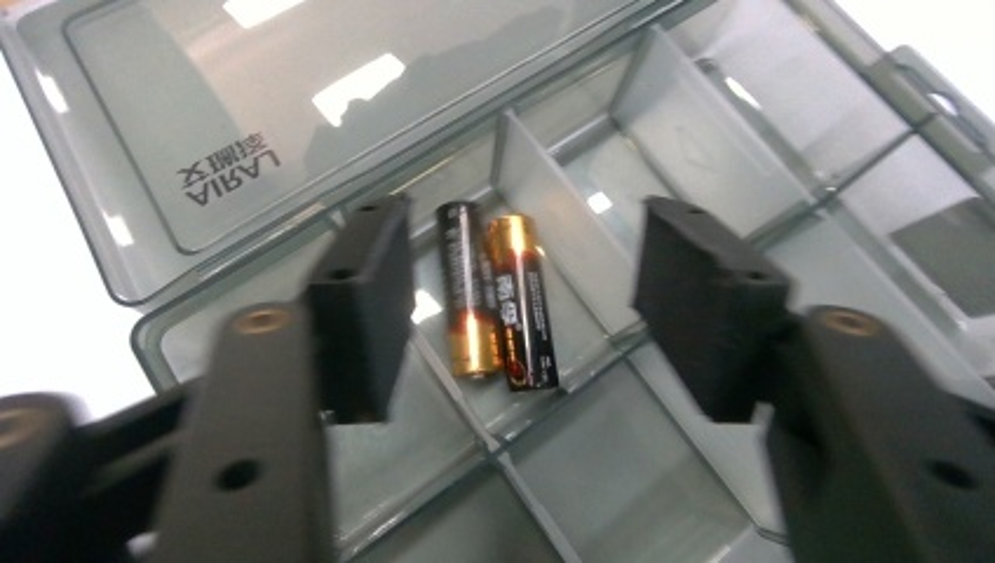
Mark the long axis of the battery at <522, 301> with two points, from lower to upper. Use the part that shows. <534, 388> and <509, 216>
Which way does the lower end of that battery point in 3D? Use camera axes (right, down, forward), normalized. [0.13, 0.96, -0.26]
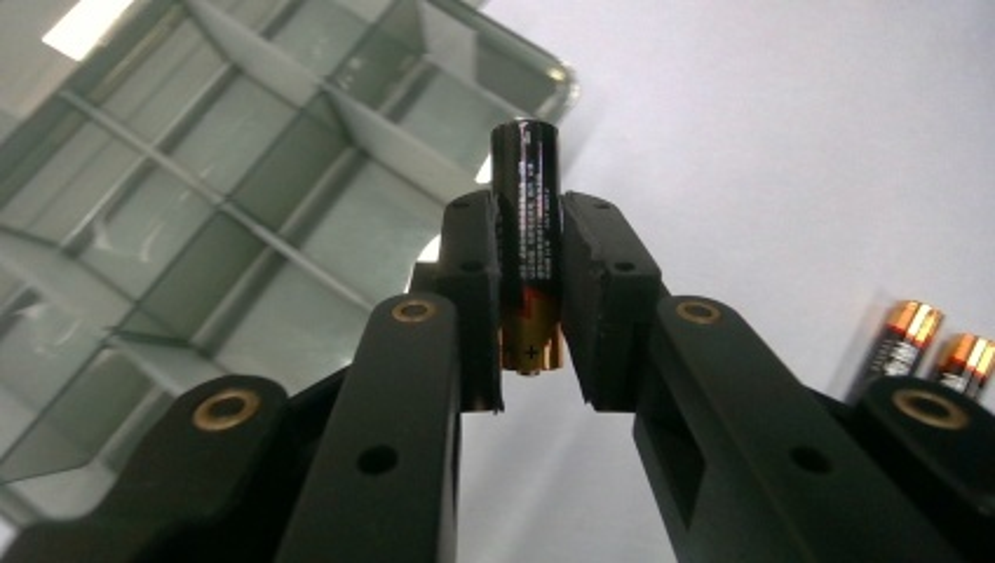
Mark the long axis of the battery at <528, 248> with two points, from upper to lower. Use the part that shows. <523, 120> and <533, 374>
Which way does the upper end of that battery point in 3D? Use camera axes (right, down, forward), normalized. [-0.04, -1.00, 0.06]
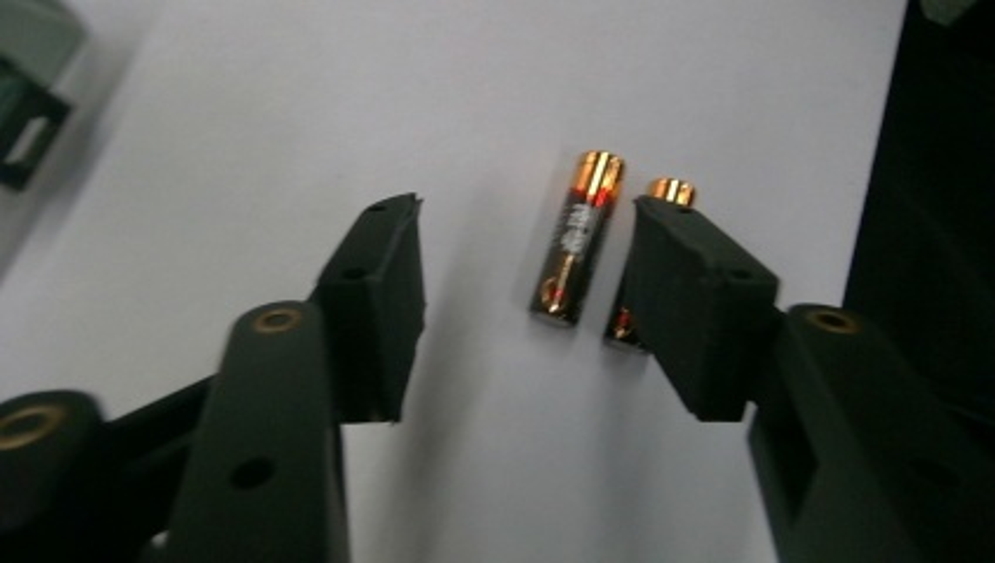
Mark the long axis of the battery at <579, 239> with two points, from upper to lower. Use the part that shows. <607, 152> and <551, 322>
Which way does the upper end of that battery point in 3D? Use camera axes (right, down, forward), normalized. [0.33, -0.92, 0.19]
